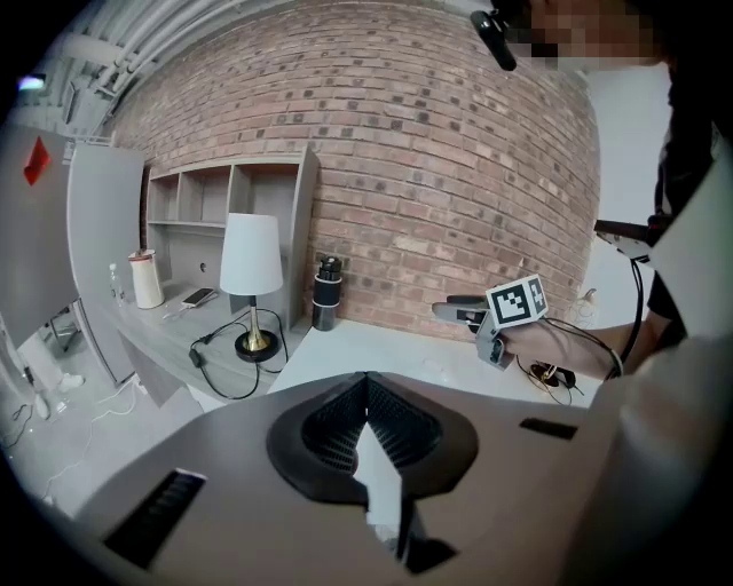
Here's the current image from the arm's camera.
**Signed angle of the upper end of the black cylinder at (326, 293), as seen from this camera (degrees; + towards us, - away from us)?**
21

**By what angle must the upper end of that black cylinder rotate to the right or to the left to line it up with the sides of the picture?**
turn it 8 degrees to the left

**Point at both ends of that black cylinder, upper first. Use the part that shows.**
(332, 256) and (322, 330)

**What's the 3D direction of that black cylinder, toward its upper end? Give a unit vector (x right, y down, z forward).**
[0.19, -0.93, -0.31]

